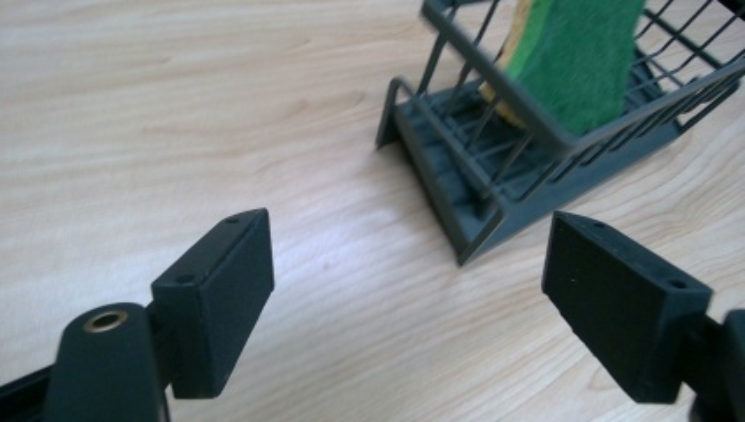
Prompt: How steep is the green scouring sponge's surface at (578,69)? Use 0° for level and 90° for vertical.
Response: 41 degrees

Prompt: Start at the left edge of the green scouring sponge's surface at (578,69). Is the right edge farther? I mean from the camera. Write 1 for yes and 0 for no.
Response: 1

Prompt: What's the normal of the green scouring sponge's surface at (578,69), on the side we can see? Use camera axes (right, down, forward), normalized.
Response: [0.36, 0.17, -0.92]

